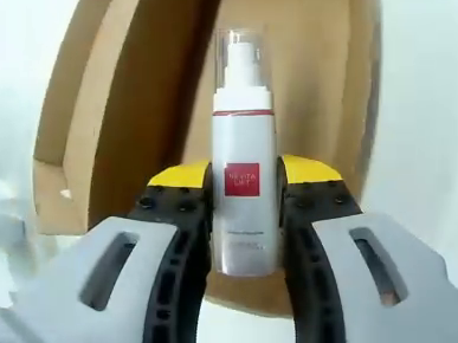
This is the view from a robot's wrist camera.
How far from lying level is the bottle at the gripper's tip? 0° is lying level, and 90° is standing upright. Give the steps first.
Ends: lower column 250, row 276; upper column 237, row 30
Axis, upper to lower (right, down, forward): [0.04, 1.00, 0.04]
Up: [-0.29, 0.13, -0.95]
Result: 4°

